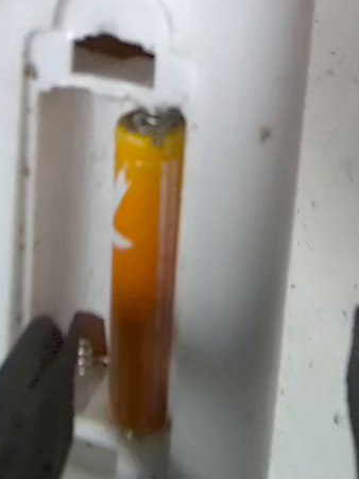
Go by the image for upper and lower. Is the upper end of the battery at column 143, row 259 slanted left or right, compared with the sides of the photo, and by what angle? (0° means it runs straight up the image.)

3° right

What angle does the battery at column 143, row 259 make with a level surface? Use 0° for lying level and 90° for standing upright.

22°

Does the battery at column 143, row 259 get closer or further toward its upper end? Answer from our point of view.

Closer

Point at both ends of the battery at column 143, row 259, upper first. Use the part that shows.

column 152, row 107 and column 133, row 436

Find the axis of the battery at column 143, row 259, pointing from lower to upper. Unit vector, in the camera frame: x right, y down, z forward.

[0.06, -0.89, -0.46]

